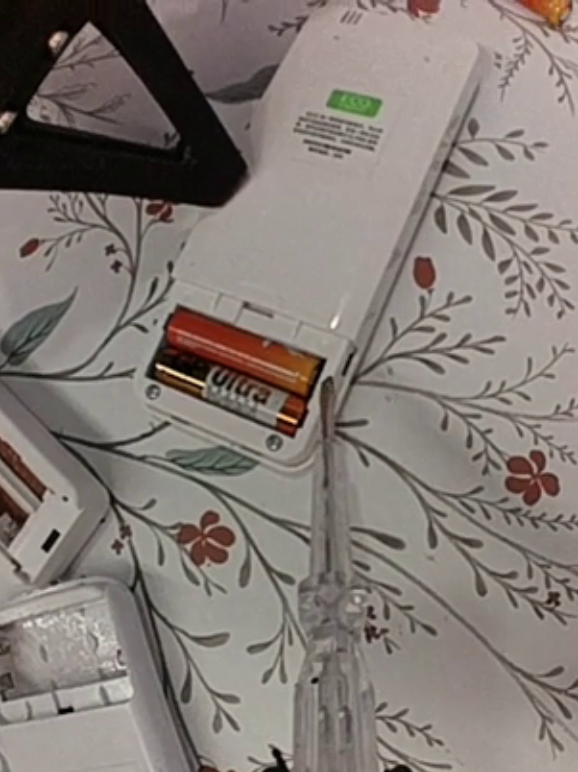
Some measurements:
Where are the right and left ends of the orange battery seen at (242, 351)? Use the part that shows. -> (316, 381) and (169, 323)
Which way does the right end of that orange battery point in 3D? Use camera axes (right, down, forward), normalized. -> (0.89, 0.36, -0.28)
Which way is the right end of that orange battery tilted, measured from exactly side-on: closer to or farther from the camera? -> closer to the camera
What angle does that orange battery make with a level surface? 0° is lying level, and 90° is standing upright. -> 0 degrees
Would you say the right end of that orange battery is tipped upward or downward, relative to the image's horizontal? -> downward
